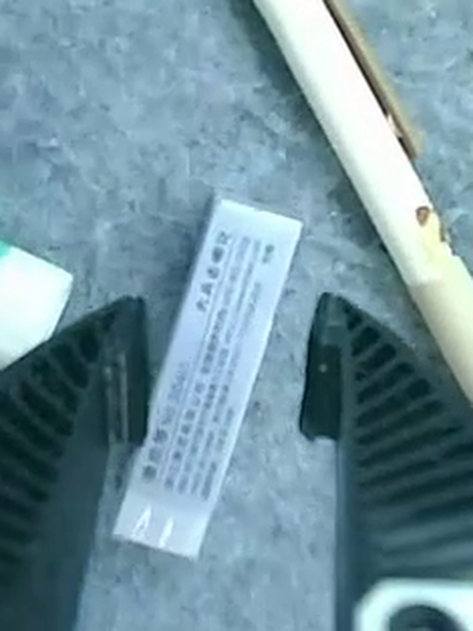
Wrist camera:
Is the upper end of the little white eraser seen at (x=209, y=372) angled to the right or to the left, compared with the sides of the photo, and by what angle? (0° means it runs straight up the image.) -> Right by 17 deg.
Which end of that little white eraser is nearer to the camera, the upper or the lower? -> Upper.
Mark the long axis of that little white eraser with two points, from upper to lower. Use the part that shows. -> (x=258, y=209) and (x=156, y=551)
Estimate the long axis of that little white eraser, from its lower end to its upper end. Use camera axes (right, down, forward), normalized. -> x=0.29, y=-0.94, z=-0.17
